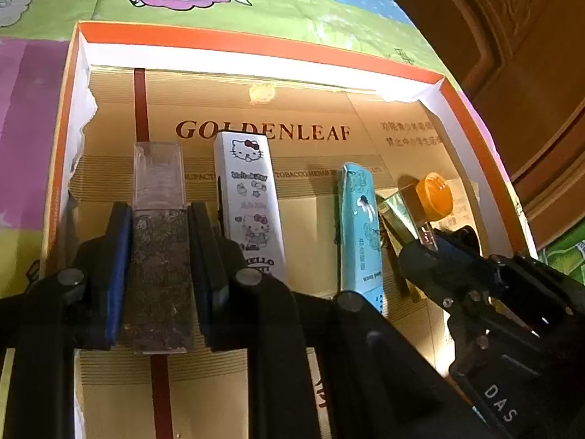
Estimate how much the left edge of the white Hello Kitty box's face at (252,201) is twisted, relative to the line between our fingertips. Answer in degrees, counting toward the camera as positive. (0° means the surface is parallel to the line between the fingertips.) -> 10
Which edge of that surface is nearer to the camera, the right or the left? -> left
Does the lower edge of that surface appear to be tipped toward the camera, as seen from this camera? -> yes
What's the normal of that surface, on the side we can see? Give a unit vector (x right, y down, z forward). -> [0.50, -0.36, -0.79]
